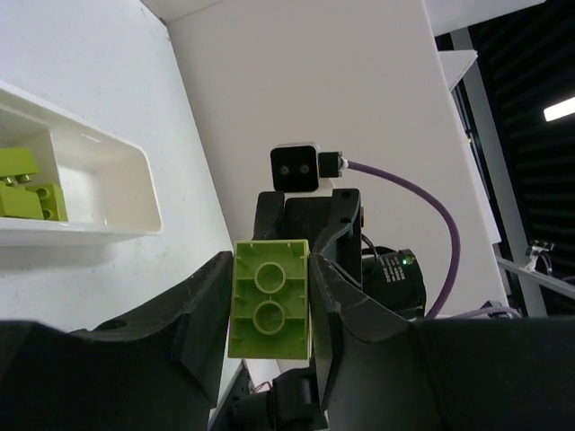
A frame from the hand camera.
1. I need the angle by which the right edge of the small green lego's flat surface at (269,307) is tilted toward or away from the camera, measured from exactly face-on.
10 deg toward
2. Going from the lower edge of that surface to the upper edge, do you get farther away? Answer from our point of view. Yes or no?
yes
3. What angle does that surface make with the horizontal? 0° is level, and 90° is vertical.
82 deg
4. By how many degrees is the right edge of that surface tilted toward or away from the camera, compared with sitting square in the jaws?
6 deg toward
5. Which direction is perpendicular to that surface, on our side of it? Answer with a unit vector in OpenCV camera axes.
[-0.12, -0.44, -0.89]
